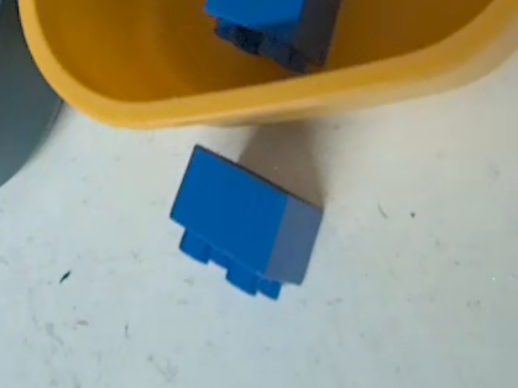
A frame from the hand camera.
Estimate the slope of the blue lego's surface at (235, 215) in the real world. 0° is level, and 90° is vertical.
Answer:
2 degrees
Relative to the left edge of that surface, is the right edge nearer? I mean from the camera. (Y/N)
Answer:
Y
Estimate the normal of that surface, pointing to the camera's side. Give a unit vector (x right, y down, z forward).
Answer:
(-0.35, -0.11, -0.93)
